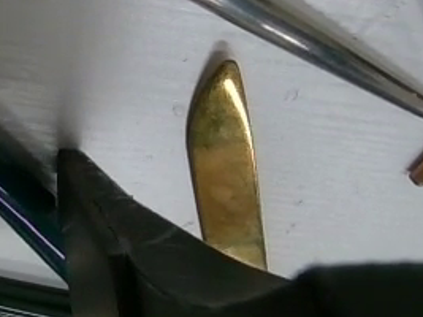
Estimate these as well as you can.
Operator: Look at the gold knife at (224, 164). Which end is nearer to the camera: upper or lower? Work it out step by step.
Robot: Ends: upper (212, 62); lower (236, 269)
Axis, lower to upper (right, down, forward): [-0.08, -0.63, -0.77]
Result: The upper end
